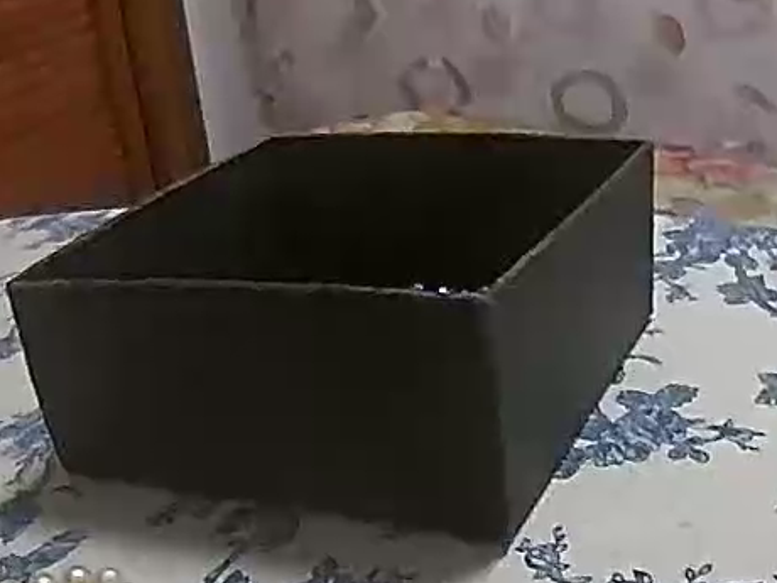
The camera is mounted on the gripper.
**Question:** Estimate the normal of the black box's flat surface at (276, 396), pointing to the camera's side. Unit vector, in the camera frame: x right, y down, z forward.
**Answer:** (-0.43, 0.40, -0.81)

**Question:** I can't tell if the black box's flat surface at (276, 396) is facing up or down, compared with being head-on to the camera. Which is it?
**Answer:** Down

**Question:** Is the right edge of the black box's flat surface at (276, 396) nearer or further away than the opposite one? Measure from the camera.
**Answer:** Nearer

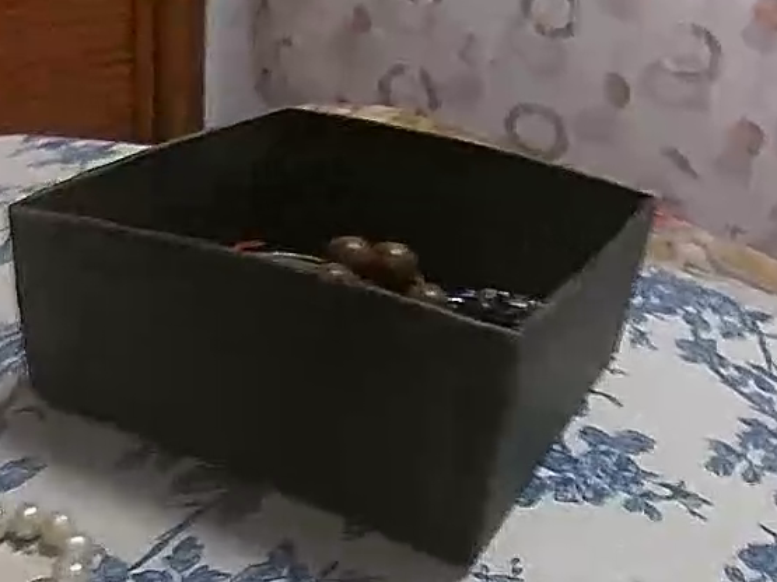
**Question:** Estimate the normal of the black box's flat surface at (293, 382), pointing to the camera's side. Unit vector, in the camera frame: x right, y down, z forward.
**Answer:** (-0.45, 0.35, -0.82)

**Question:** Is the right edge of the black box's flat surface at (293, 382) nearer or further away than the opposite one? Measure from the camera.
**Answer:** Nearer

